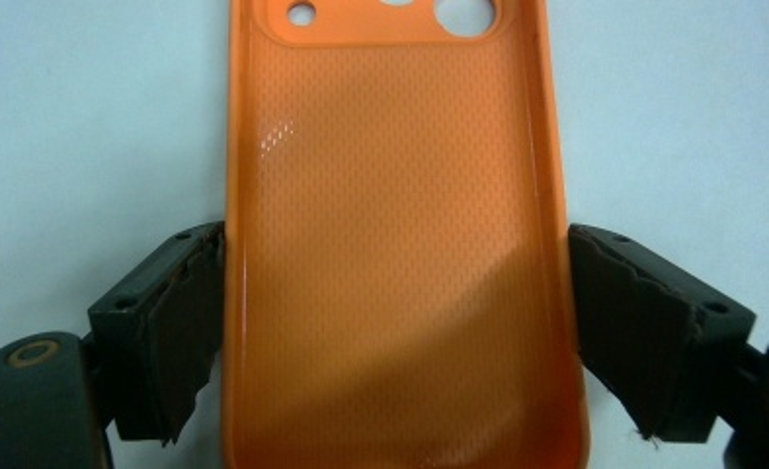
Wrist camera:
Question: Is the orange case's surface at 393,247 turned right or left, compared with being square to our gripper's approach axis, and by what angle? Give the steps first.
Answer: Normal (right, down, forward): [0.03, -0.15, -0.99]
Fingers: [-0.07, -0.30, 0.95]
Result: Left by 2 deg

